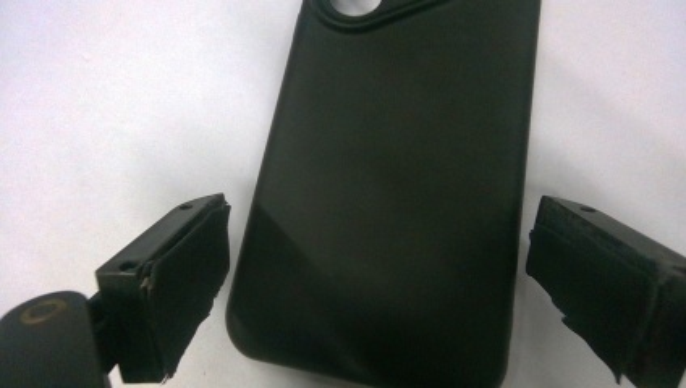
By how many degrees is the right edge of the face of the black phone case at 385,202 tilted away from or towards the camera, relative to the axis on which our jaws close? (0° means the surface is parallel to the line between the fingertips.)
Towards by 6 degrees

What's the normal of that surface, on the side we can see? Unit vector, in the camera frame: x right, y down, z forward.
(-0.10, -0.16, -0.98)

